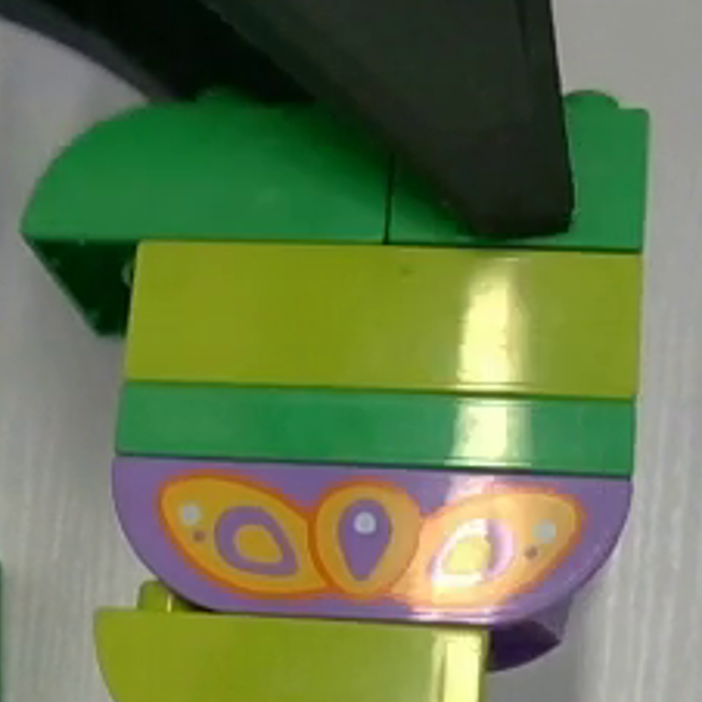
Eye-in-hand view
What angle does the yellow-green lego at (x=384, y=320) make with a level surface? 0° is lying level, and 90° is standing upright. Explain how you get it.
Ends: right (x=642, y=332); left (x=125, y=309)
Axis, left to right (right, down, forward): [0.99, 0.04, -0.13]
Up: [-0.06, -0.35, -0.94]
Result: 3 degrees
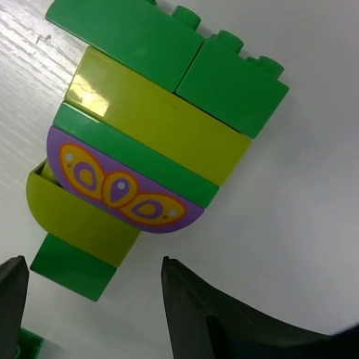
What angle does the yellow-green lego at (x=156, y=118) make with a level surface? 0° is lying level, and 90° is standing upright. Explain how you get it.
Ends: right (x=236, y=165); left (x=76, y=72)
Axis, left to right (right, down, forward): [0.84, 0.49, 0.22]
Up: [0.09, 0.28, -0.96]
Result: 0 degrees
